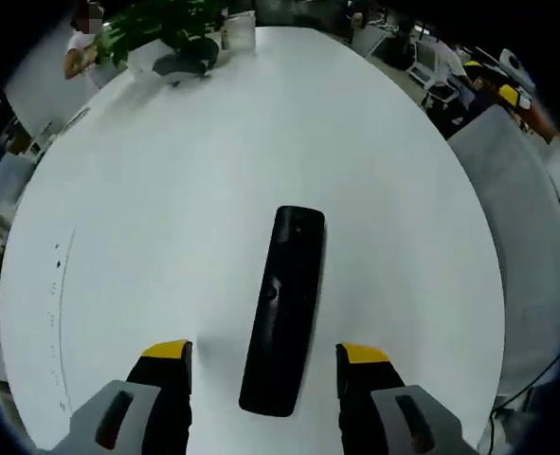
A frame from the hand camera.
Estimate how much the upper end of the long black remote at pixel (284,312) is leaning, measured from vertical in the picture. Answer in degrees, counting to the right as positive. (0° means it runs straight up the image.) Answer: 9
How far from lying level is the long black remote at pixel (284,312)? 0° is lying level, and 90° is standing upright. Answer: 1°
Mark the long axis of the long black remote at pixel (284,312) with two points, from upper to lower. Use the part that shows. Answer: (299,207) and (265,414)
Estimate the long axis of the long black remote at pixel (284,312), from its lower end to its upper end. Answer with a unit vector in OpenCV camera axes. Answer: x=0.14, y=-0.89, z=0.44
